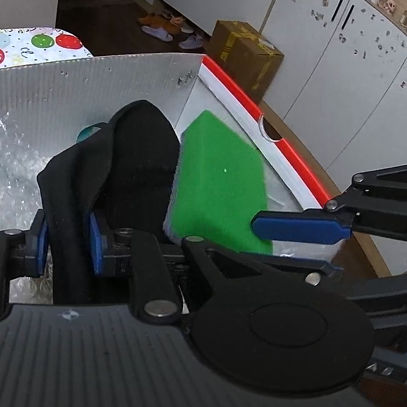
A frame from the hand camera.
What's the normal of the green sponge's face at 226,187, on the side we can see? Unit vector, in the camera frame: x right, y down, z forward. [0.59, -0.51, -0.62]
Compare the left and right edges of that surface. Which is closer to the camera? The left edge
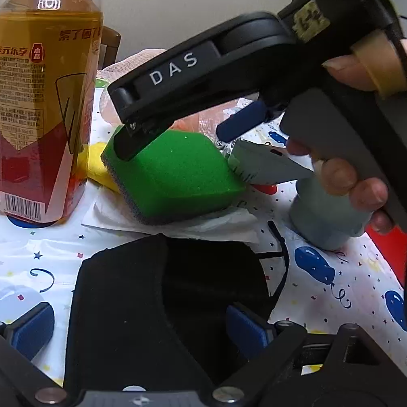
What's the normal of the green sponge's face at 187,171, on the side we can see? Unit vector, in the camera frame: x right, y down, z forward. [0.60, -0.58, -0.55]
